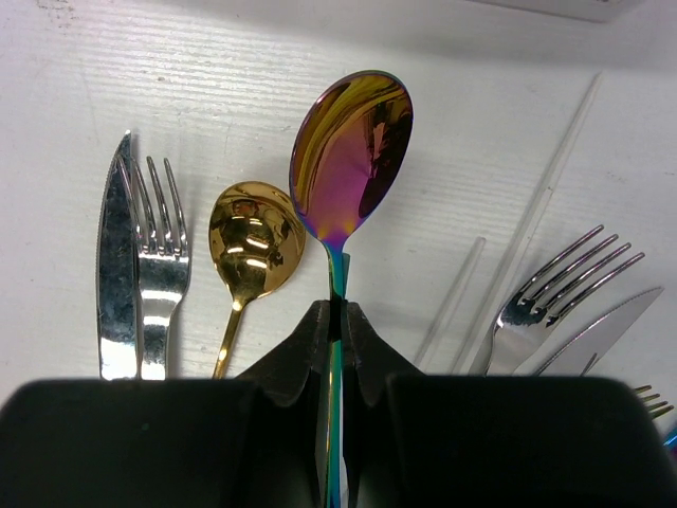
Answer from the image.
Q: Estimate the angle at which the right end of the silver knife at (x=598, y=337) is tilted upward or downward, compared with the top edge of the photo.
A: up by 39°
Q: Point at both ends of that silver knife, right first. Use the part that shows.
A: (x=660, y=286) and (x=541, y=382)
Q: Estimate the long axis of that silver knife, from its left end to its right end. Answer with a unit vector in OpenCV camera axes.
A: [0.74, -0.67, -0.11]
